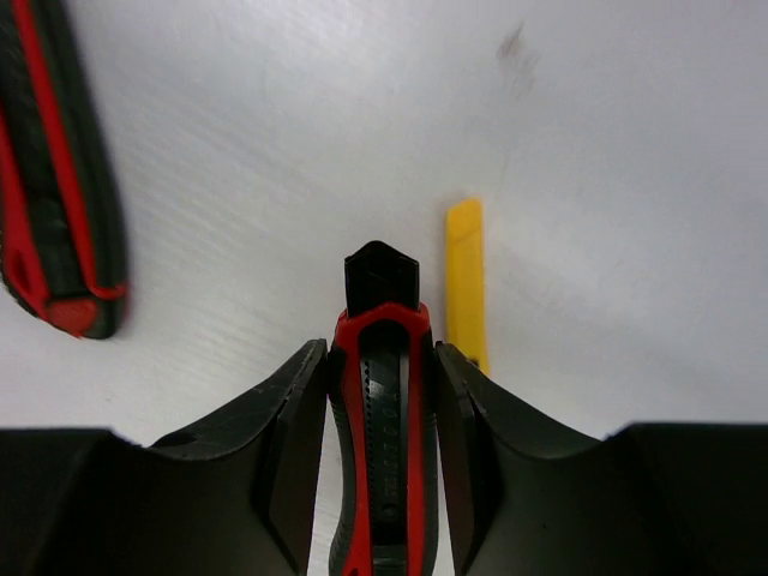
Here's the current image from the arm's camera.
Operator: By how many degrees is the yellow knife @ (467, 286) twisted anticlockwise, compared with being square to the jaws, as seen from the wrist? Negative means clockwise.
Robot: 6
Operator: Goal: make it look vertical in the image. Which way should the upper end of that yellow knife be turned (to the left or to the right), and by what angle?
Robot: turn it right by 2 degrees
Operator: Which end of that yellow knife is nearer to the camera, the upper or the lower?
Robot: upper
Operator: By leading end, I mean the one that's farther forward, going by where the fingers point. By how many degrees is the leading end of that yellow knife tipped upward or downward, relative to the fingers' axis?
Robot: up by 60 degrees
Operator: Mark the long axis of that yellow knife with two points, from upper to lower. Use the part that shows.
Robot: (463, 197) and (470, 375)
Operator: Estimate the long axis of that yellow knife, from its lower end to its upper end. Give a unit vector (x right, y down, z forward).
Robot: (-0.09, -0.94, -0.32)
